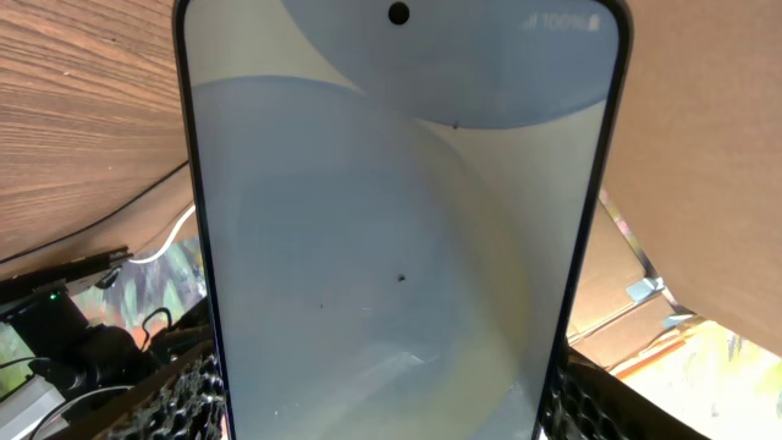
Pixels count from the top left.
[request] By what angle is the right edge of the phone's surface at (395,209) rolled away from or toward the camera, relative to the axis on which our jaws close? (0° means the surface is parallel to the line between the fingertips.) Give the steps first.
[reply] Normal (right, down, forward): x=-0.03, y=0.33, z=-0.94
Line between the fingertips: x=1.00, y=0.01, z=0.00
Result: Toward by 1 degree.
